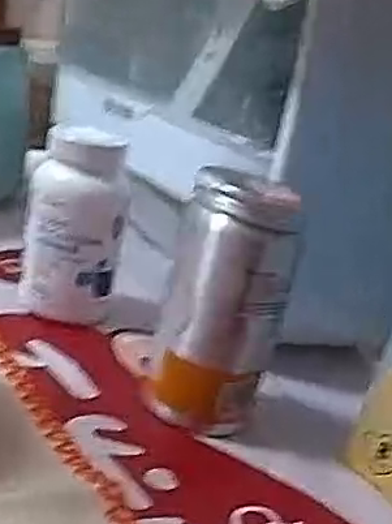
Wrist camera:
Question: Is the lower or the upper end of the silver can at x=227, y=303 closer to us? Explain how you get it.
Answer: Ends: upper x=258, y=176; lower x=190, y=429
Axis, lower to upper (right, down, forward): [0.26, -0.94, -0.24]
Result: The upper end

